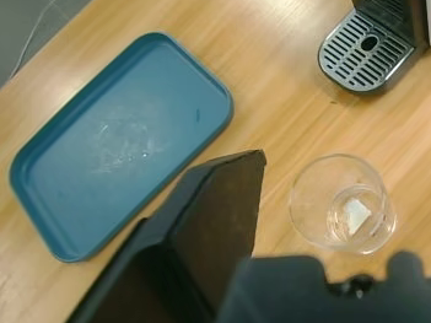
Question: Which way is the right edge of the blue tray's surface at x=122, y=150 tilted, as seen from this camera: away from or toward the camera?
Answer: Toward

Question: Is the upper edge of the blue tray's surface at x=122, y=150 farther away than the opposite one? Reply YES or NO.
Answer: YES

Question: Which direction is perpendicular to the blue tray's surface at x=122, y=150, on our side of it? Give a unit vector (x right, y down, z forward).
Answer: x=-0.53, y=-0.31, z=-0.79

